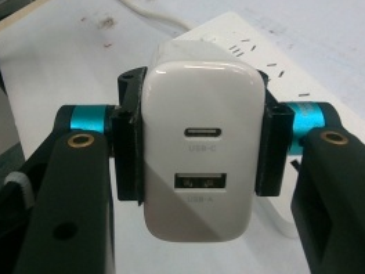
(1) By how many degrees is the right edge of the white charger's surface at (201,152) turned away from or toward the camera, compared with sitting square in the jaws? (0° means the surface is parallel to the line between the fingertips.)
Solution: Toward by 3°
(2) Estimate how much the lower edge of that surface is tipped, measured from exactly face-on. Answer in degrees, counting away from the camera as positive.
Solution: 23
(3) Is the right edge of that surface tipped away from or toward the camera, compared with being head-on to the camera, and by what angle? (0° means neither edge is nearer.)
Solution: Away by 4°
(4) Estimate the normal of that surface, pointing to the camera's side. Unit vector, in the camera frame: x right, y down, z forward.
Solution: [0.01, 0.34, -0.94]
